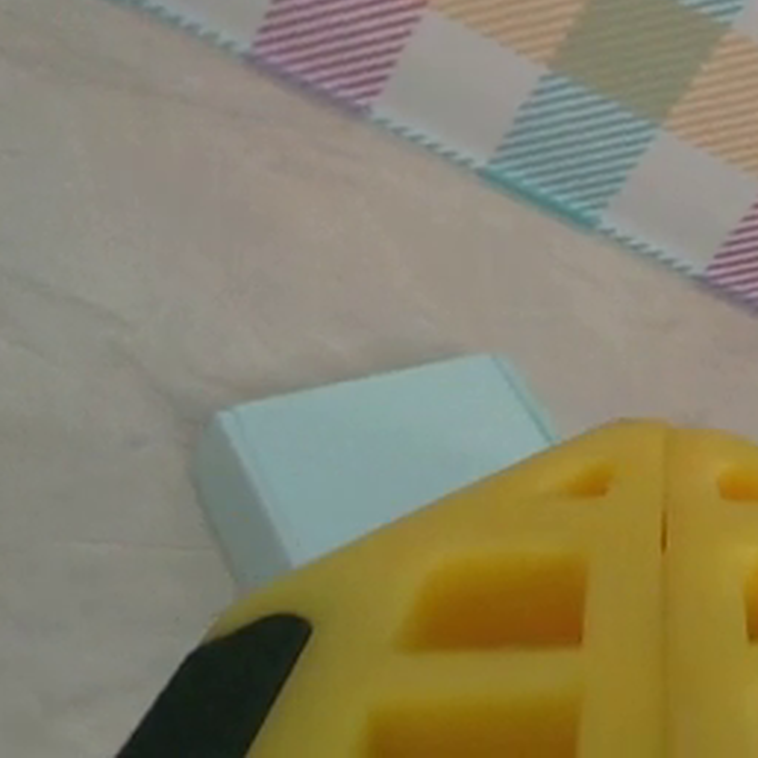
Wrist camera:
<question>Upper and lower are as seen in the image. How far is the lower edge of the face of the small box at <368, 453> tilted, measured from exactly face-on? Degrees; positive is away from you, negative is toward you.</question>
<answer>-37</answer>
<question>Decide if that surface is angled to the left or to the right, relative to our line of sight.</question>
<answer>right</answer>
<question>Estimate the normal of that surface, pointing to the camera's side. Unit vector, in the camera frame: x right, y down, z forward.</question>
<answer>(0.38, -0.60, -0.71)</answer>
